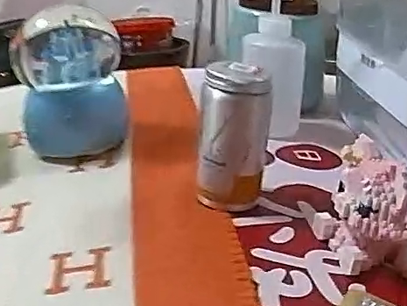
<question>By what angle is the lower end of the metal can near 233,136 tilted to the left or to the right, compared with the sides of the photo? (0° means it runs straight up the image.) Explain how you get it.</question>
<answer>Ends: lower 225,210; upper 240,62
Result: 5 degrees left</answer>
